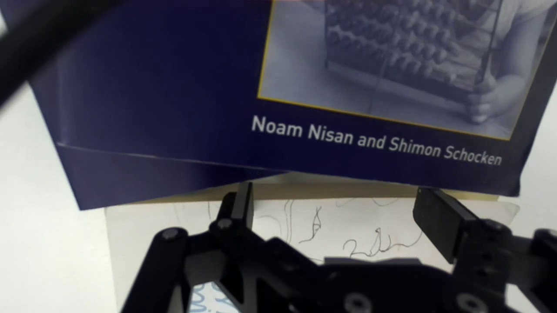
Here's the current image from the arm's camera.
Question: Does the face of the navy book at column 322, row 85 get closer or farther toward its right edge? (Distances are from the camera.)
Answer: farther

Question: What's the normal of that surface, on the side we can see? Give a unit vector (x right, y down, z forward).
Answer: [0.19, 0.29, -0.94]

